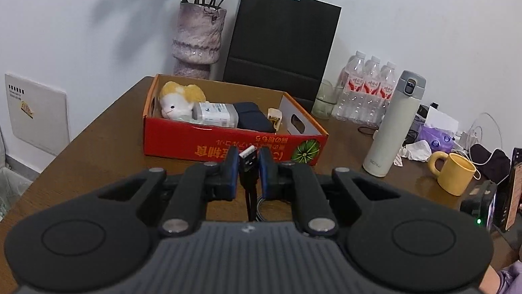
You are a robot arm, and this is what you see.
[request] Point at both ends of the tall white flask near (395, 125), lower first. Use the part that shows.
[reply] (372, 174) and (415, 73)
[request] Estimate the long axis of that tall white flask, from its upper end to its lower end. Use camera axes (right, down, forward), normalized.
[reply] x=-0.24, y=0.83, z=0.50
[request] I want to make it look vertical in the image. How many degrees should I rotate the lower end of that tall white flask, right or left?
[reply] Turn it 23 deg right.
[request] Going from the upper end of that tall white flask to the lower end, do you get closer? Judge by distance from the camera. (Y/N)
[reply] N
